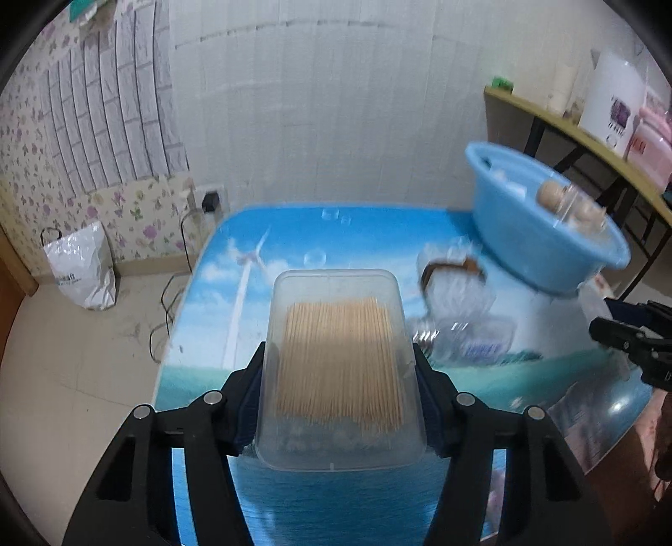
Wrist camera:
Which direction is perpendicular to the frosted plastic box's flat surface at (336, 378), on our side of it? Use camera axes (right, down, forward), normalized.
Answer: (0.10, -0.67, -0.73)
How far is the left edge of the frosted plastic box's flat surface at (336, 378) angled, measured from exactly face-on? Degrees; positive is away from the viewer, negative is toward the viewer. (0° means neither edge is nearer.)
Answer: -6
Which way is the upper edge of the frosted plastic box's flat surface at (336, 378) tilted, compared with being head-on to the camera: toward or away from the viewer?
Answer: Away
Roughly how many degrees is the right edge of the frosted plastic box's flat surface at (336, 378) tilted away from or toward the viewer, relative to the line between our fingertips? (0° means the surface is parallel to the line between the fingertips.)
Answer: 5 deg away
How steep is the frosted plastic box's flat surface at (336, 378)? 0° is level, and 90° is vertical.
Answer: 5 deg
